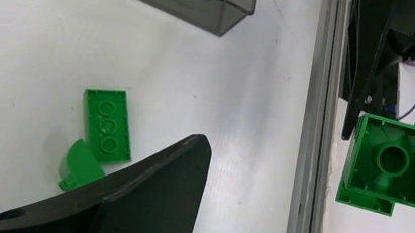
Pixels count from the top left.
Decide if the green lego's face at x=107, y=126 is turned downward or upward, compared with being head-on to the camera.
Up.
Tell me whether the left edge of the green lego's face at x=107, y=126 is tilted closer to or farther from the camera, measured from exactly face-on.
Closer.
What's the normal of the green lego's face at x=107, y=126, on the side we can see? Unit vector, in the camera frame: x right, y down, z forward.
x=0.38, y=-0.28, z=-0.88
